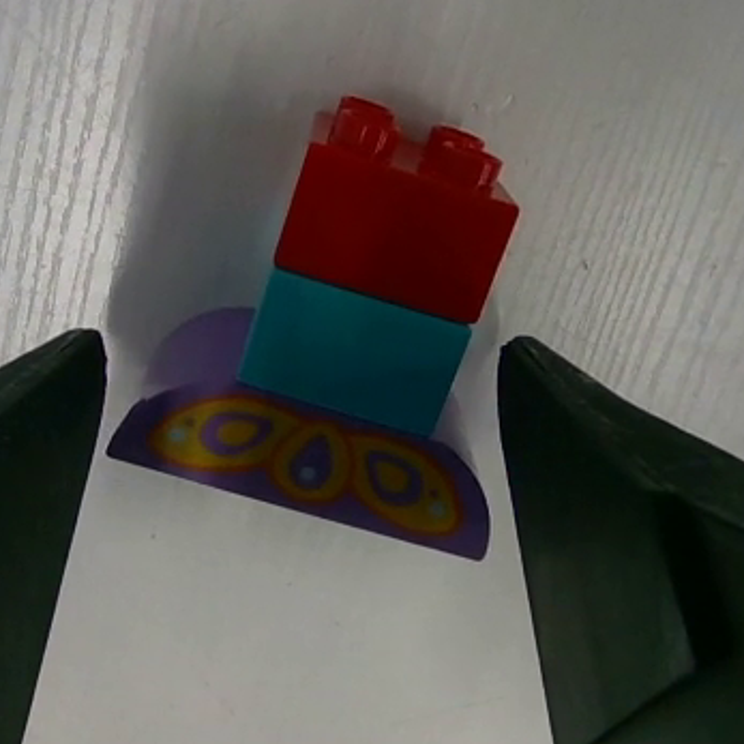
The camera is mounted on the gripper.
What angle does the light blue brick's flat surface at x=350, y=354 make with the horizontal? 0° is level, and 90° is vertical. 1°
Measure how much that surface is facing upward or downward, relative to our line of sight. 25° down
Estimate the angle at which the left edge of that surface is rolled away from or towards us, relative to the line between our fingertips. 1° away
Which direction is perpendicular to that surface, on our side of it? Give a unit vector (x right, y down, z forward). [0.02, 0.44, -0.90]
